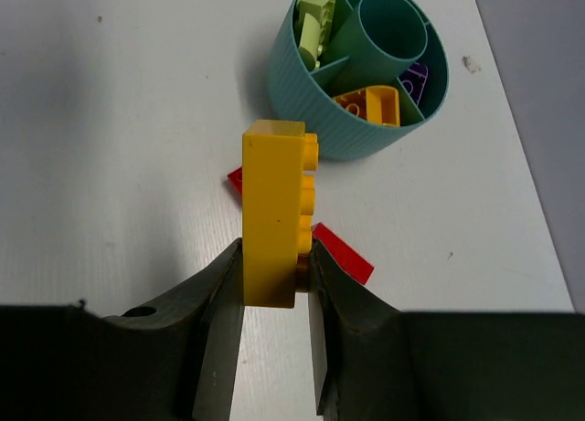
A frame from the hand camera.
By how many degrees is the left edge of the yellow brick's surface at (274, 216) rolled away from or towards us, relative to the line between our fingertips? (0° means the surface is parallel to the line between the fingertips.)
Away from us by 1°
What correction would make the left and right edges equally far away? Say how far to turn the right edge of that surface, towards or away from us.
Turn it away from us by 4°
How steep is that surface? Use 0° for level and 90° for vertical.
42°
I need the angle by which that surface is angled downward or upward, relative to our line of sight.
Downward by 24°
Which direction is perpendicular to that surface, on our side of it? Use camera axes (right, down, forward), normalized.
x=-0.02, y=0.38, z=-0.92
